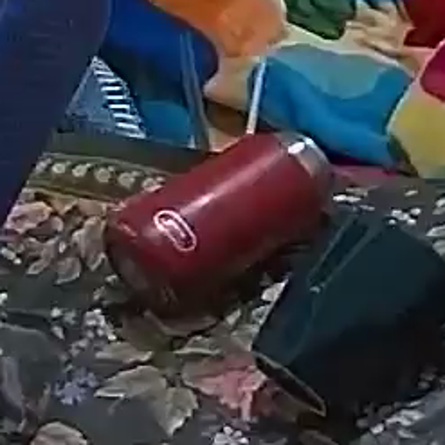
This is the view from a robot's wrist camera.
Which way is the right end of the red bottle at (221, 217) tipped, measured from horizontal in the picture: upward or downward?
upward
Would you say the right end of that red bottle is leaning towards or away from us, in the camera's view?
away from us
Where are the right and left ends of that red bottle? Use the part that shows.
(322, 152) and (119, 278)
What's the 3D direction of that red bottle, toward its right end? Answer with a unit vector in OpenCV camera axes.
[0.74, -0.51, 0.44]
